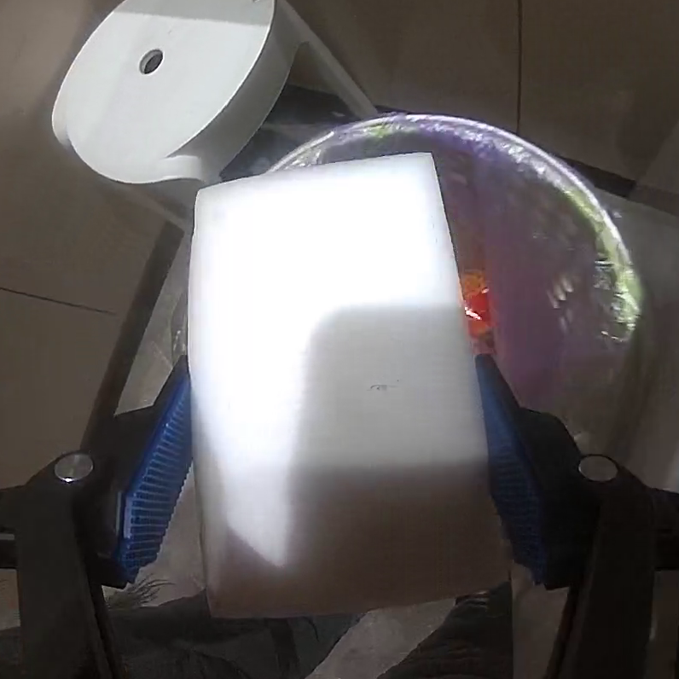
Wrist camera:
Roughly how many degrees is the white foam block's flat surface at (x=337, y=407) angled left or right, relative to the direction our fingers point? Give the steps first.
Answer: Normal (right, down, forward): [-0.09, -0.25, -0.97]
Fingers: [-0.01, -0.44, 0.90]
Result: 8 degrees left
